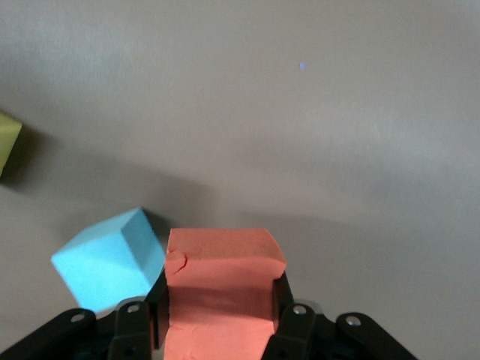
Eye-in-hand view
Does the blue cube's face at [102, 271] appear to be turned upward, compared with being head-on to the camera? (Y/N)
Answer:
N
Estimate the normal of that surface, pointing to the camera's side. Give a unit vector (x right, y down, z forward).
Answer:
x=0.04, y=0.20, z=-0.98
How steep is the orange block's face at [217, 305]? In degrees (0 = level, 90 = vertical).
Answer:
9°.
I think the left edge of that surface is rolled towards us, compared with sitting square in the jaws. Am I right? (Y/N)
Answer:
Y
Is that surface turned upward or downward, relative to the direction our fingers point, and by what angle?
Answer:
2° down.
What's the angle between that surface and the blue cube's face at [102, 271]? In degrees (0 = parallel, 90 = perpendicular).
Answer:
7°.
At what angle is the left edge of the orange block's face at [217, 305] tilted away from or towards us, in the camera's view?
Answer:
5° towards.
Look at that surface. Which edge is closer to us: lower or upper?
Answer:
Upper.
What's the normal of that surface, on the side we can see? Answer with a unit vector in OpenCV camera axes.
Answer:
x=0.14, y=0.11, z=-0.98
